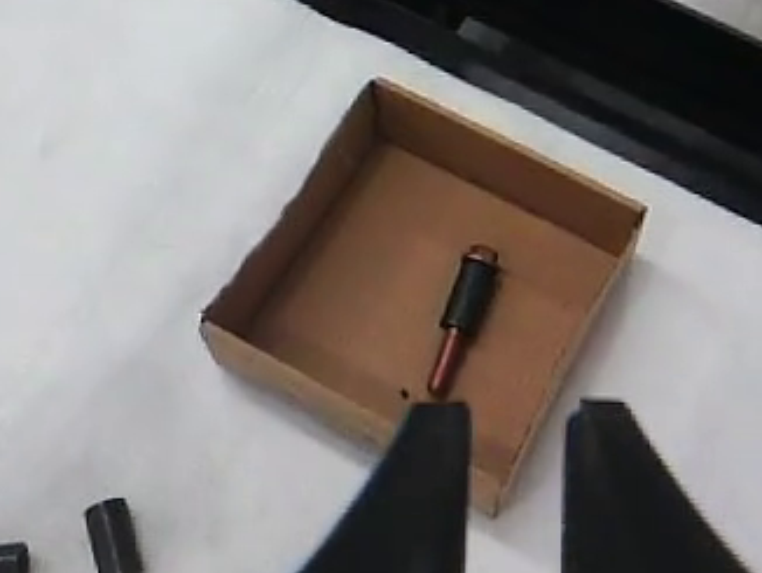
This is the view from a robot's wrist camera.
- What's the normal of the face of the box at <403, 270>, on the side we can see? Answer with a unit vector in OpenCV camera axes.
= (-0.08, -0.35, -0.93)
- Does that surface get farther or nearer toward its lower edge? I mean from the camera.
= nearer
